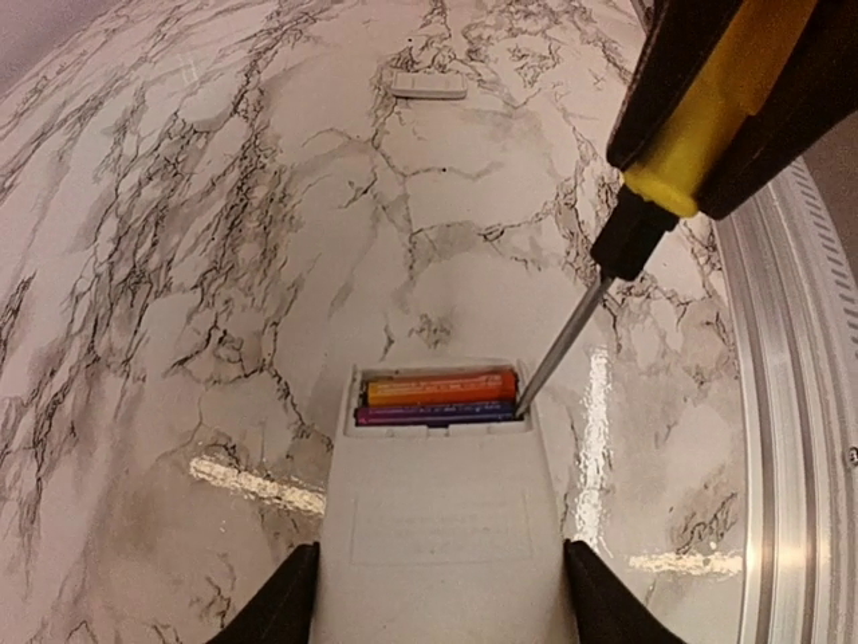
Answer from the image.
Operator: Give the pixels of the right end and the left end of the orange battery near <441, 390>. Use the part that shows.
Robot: <516, 383> and <366, 395>
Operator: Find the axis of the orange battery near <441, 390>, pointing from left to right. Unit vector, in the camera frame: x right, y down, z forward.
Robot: x=1.00, y=-0.08, z=-0.01
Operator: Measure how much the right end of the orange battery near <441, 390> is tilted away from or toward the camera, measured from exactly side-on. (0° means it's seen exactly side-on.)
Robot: 0°
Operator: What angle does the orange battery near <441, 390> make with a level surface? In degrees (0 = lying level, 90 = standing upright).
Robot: 4°
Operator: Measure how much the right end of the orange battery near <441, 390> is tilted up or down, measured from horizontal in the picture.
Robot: up by 5°
